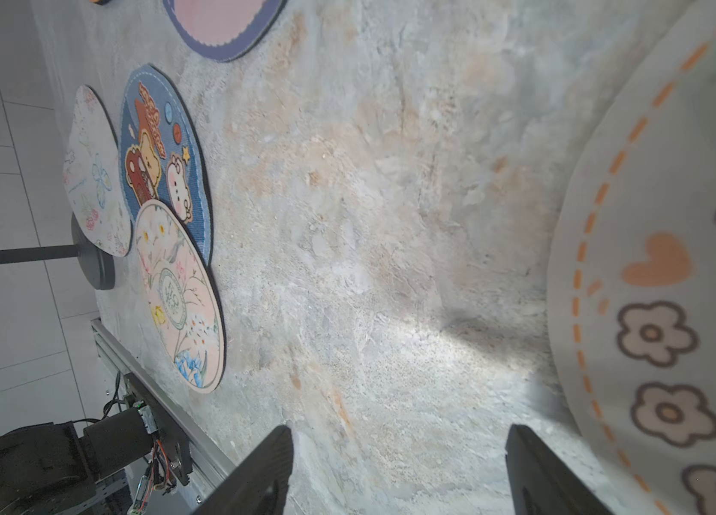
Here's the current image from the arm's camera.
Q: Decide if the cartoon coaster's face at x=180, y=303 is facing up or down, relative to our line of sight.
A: down
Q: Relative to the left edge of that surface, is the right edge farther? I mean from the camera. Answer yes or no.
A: no
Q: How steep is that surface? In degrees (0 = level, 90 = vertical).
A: 2 deg
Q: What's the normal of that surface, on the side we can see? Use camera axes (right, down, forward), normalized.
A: (-0.67, 0.20, -0.72)
